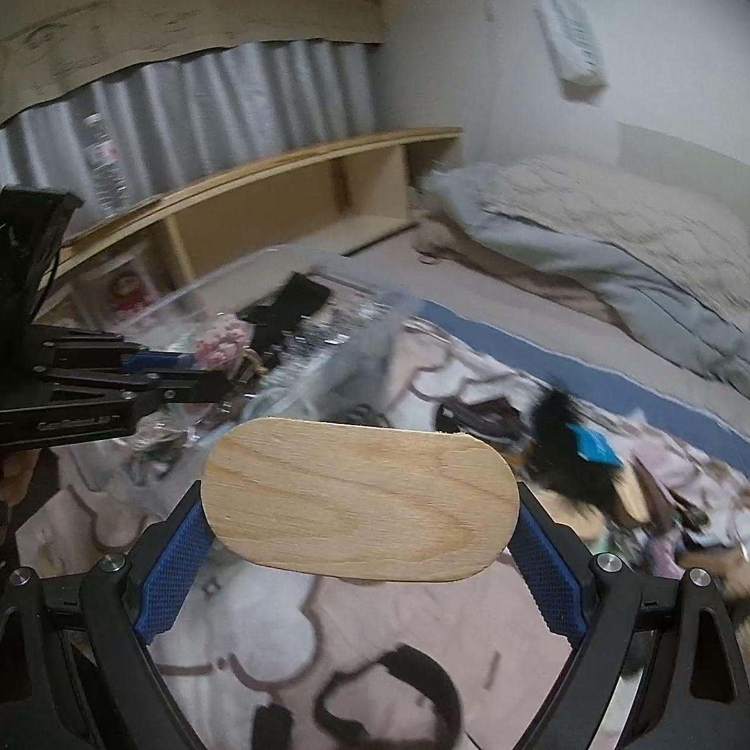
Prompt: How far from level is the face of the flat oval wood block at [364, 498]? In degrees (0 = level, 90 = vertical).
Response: 39 degrees.

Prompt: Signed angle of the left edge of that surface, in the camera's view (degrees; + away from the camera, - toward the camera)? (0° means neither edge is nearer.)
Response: -1

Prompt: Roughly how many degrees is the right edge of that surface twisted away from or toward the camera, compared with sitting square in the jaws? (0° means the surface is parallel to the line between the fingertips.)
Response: 0 degrees.

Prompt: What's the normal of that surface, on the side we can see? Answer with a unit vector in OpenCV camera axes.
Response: (0.04, -0.24, -0.97)

